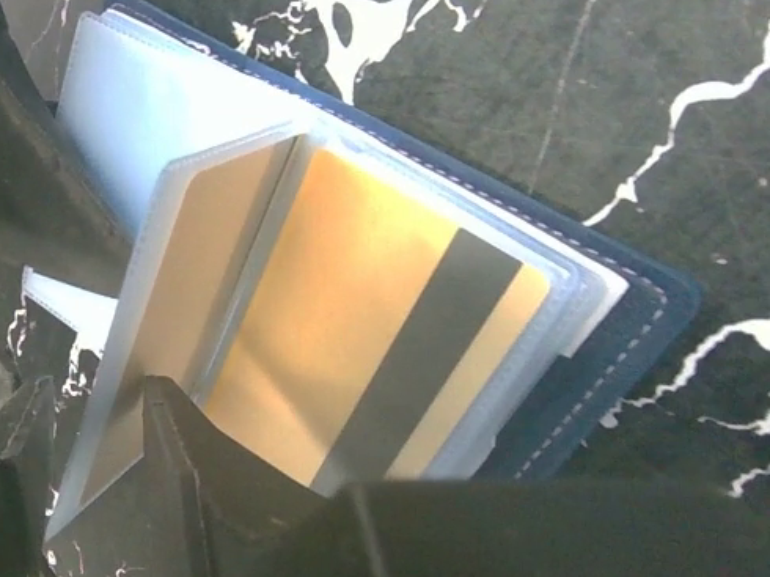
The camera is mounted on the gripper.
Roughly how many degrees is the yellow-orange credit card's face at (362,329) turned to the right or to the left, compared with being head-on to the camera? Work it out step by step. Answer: Normal (right, down, forward): x=-0.49, y=0.13, z=-0.86
Result: 32° to the left.
